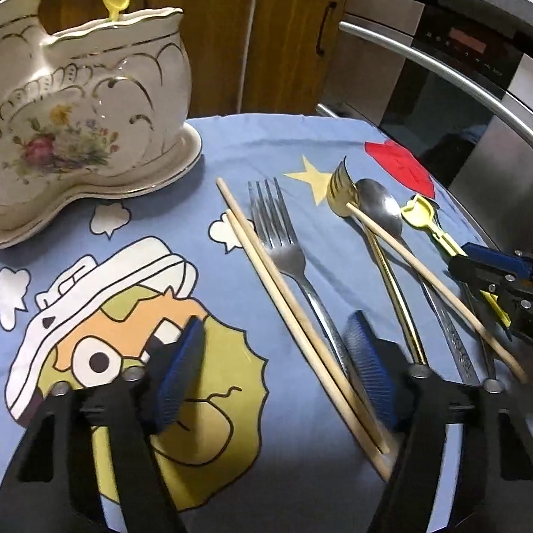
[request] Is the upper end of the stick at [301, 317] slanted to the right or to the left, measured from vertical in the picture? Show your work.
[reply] Ends: upper [217, 179]; lower [387, 451]
Result: to the left
